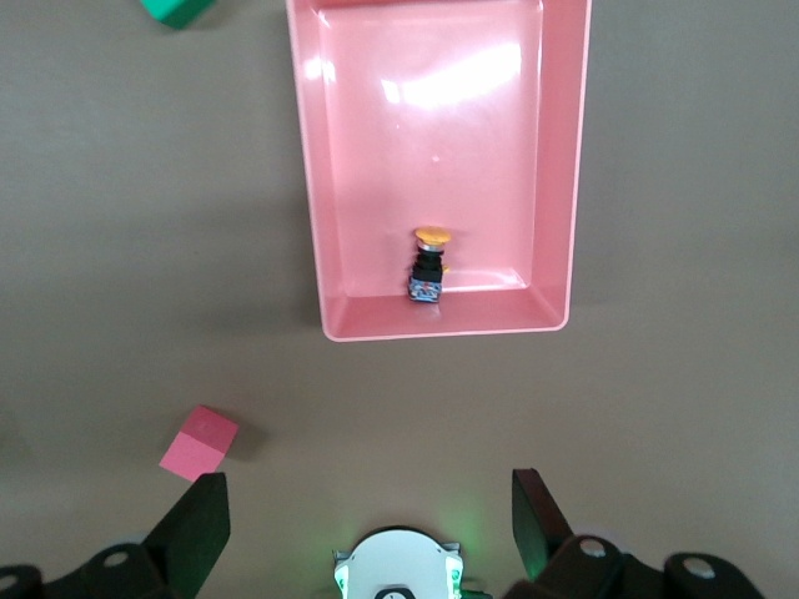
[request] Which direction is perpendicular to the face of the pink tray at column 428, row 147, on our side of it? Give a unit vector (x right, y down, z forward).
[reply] (0.00, 0.36, -0.93)
